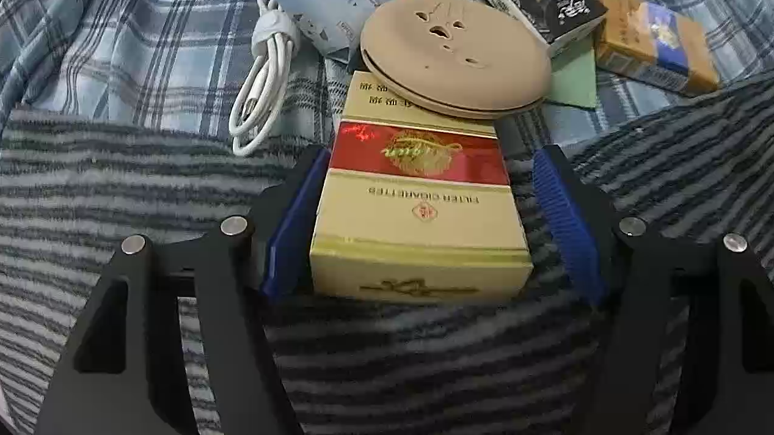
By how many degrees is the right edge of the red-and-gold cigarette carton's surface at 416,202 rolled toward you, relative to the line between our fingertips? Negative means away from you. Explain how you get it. Normal (right, down, forward): (0.04, -0.59, -0.81)
Line between the fingertips: (0.99, 0.03, -0.10)
Result: -6
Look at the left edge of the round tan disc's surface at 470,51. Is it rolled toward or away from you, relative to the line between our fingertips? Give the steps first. Normal (right, down, forward): (0.11, -0.40, -0.91)
Line between the fingertips: (0.99, 0.03, -0.10)
Result: toward
